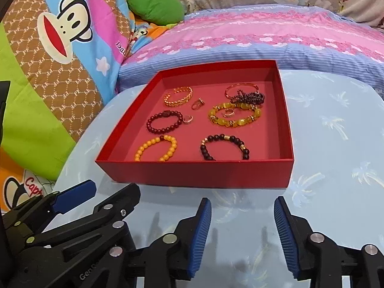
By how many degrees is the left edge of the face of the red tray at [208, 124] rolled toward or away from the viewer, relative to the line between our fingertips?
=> Away by 5°
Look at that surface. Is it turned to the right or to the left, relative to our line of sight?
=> Left
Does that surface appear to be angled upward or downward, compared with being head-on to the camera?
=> Up
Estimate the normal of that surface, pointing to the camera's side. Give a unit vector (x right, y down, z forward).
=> (-0.28, -0.67, -0.69)
